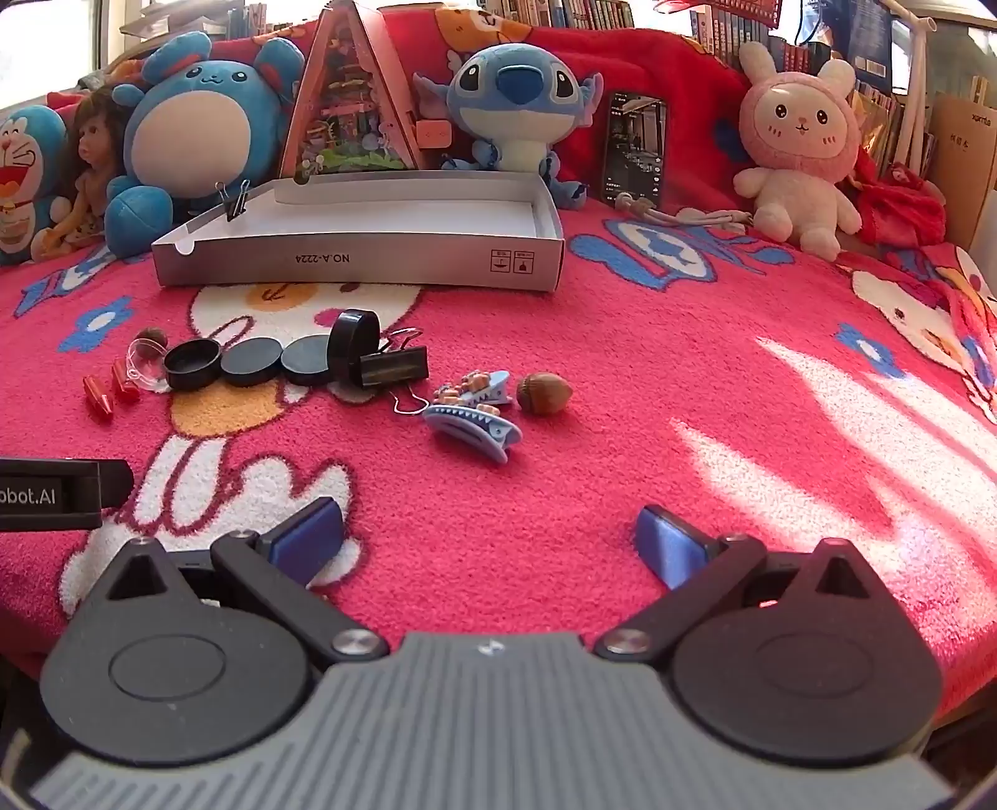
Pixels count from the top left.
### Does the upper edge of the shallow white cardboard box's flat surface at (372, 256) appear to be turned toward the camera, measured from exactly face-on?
yes

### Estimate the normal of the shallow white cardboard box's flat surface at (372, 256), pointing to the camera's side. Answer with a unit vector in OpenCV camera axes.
(-0.02, 0.61, -0.79)

